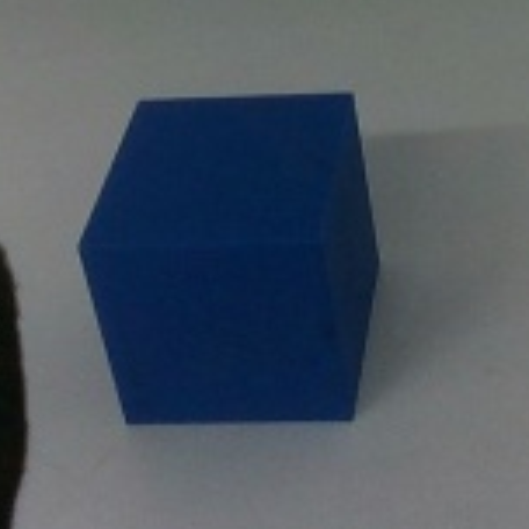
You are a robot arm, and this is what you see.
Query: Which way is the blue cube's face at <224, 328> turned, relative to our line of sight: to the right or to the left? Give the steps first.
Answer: Normal (right, down, forward): x=-0.10, y=0.69, z=-0.71
Result: to the left
